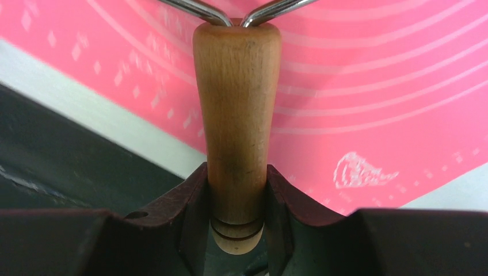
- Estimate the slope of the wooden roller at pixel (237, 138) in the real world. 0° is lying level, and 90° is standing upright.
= 7°
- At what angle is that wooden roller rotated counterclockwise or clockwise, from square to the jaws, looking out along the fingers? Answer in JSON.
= {"direction": "CW", "degrees": 1}
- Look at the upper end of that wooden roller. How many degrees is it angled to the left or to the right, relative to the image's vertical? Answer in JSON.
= {"direction": "right", "degrees": 1}
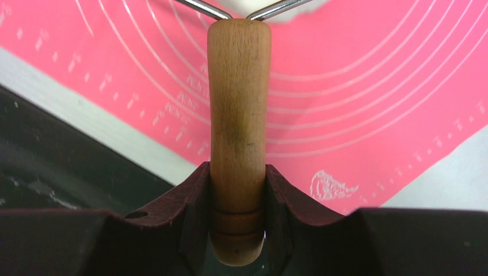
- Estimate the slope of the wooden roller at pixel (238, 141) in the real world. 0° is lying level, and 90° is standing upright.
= 14°
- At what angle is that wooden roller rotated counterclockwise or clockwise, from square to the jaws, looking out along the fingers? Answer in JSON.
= {"direction": "CW", "degrees": 1}
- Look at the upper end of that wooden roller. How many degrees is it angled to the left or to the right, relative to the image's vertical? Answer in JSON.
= {"direction": "right", "degrees": 1}
